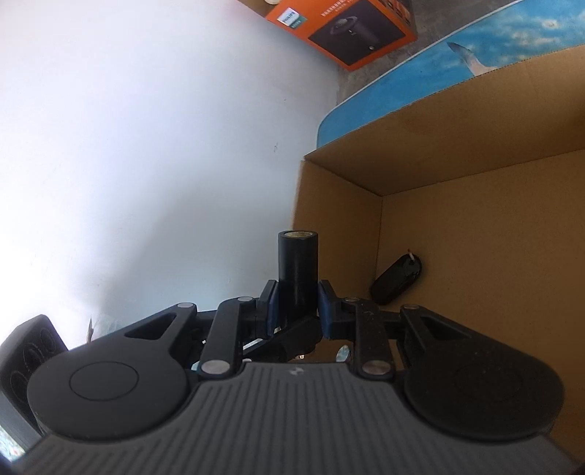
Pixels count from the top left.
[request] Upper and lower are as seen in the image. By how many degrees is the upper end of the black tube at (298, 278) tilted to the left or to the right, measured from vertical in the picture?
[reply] 3° to the right
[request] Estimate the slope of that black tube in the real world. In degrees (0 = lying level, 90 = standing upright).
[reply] 16°
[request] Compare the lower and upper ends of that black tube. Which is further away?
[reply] The lower end
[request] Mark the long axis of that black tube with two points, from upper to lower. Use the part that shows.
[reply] (300, 230) and (296, 326)
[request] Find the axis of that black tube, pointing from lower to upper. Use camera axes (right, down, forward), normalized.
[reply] (0.04, -0.99, -0.13)
